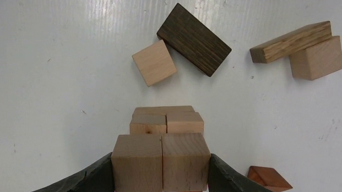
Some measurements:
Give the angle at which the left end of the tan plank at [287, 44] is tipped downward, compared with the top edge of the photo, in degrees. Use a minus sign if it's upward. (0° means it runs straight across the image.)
23
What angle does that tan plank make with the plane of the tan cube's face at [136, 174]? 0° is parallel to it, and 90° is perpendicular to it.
1°.
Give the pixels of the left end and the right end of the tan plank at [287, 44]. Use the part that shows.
[252, 59] and [331, 26]
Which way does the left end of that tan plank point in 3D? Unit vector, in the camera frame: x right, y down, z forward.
x=-0.92, y=0.38, z=0.06
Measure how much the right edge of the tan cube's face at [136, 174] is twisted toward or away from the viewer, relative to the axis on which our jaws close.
Away from the viewer by 4°.
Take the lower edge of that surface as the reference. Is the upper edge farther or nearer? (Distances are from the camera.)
Nearer.
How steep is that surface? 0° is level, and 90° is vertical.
4°.
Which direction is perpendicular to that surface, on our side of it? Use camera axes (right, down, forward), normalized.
x=0.07, y=0.25, z=-0.97
